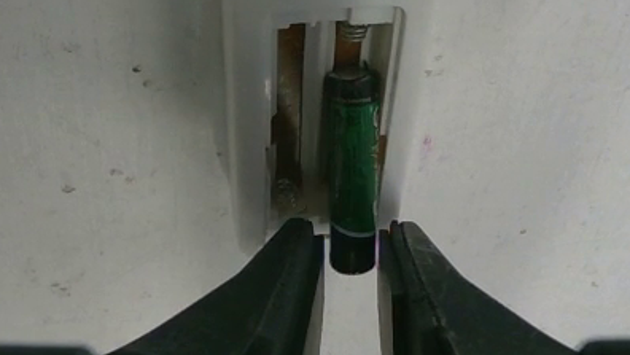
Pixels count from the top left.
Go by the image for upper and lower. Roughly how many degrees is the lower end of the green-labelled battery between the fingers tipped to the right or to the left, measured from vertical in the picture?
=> 0°
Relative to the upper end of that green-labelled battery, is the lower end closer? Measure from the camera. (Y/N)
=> N
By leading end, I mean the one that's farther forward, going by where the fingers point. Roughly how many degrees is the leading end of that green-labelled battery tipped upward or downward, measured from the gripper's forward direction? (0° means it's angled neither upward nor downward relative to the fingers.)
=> 62° upward
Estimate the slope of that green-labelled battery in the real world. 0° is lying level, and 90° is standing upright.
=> 19°
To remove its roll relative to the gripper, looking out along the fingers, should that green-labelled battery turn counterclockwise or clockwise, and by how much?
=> 0°
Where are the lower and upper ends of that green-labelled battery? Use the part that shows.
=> [352, 273] and [351, 66]
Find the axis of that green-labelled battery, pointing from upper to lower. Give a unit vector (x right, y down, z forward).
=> (0.02, 0.91, 0.40)
